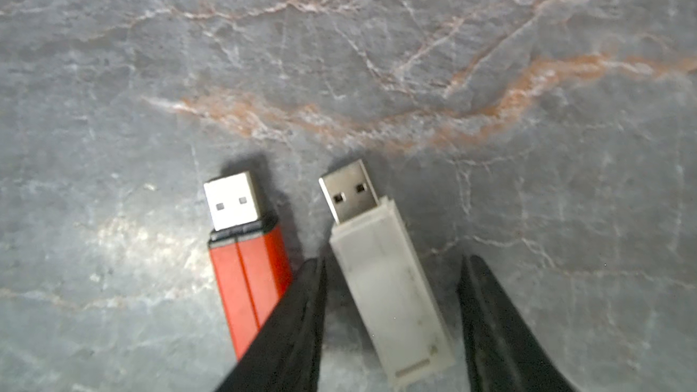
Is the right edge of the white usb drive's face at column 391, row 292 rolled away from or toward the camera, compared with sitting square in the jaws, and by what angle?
4° away from the camera

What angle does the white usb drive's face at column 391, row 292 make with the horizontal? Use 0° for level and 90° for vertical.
5°

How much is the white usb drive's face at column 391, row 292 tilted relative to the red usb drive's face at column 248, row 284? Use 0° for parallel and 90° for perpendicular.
4°

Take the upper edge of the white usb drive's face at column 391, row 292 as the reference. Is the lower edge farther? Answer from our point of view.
yes

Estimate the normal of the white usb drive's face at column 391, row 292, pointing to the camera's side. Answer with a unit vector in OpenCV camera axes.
(-0.05, 0.37, -0.93)

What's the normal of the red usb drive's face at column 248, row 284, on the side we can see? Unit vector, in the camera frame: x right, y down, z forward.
(-0.11, 0.33, -0.94)

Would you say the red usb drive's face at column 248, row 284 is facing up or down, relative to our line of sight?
down

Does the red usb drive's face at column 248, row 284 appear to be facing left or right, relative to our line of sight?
left

